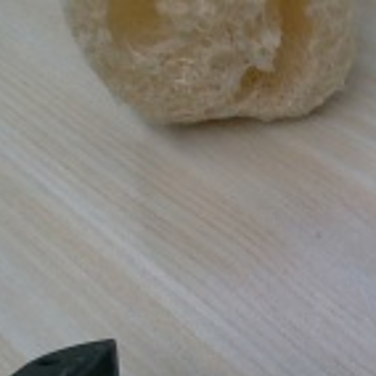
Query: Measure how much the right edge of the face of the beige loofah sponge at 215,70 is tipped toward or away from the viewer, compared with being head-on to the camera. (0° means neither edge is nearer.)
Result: 8 deg away
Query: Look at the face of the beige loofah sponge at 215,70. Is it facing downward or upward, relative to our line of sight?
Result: down
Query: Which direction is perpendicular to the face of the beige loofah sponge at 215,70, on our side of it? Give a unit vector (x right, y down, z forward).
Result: x=0.09, y=0.73, z=-0.68
